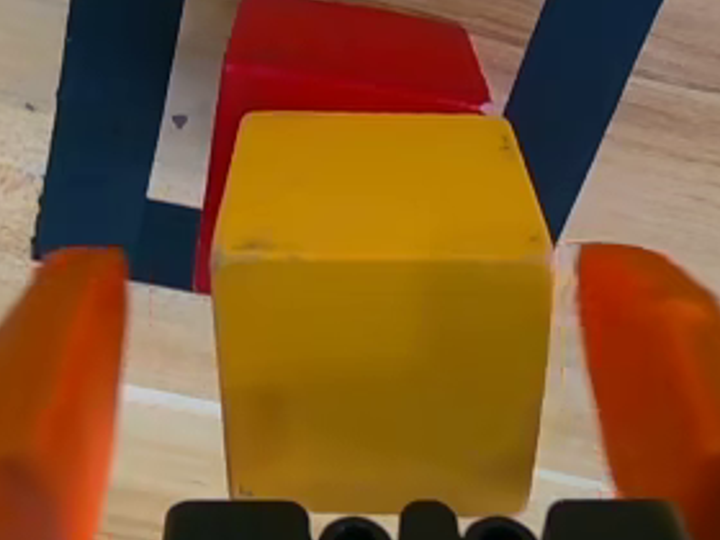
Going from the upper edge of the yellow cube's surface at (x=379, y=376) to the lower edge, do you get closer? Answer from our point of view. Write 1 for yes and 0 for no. 0
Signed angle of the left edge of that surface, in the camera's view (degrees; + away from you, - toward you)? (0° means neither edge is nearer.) -3
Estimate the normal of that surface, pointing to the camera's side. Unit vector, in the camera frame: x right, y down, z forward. (0.03, 0.46, -0.89)
